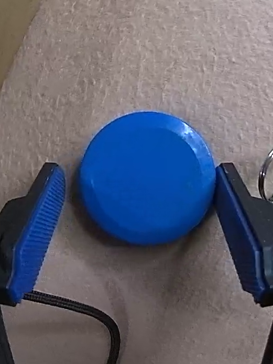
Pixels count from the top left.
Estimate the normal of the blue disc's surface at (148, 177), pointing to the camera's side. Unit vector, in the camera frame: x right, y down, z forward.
[-0.08, 0.08, -0.99]
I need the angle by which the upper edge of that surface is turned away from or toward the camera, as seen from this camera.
4 deg toward
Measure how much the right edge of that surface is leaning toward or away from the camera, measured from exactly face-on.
2 deg toward
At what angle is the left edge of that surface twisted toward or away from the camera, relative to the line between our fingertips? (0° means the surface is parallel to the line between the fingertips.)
5 deg away
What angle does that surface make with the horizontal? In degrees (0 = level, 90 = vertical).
0 deg
